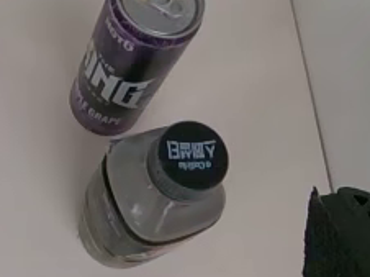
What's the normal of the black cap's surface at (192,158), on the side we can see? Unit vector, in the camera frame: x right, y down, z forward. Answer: [0.32, -0.35, -0.88]
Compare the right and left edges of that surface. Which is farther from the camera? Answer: Right
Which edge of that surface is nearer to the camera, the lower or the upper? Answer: Lower
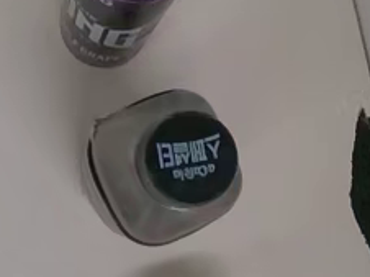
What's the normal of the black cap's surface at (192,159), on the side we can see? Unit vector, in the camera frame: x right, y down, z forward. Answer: [0.24, -0.11, -0.97]
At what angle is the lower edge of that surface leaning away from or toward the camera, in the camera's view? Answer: 5° toward
